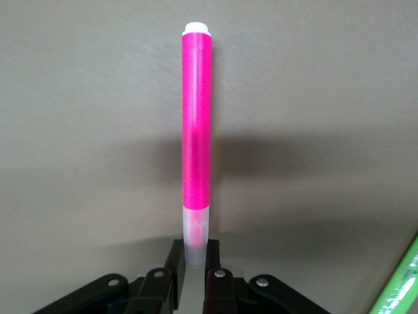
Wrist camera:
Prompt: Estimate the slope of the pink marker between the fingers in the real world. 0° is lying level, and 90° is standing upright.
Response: 4 degrees.

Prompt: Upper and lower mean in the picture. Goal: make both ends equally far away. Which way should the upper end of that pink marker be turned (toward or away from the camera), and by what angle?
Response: Turn it away from the camera by 17 degrees.

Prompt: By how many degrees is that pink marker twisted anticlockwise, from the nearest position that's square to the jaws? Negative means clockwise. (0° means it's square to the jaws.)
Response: -3

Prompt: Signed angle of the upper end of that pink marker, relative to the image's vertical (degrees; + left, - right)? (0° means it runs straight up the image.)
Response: -1

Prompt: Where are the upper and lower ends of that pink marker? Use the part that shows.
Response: column 197, row 22 and column 194, row 266

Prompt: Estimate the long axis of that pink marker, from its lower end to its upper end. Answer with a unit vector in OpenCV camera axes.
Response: x=0.03, y=-0.96, z=-0.28

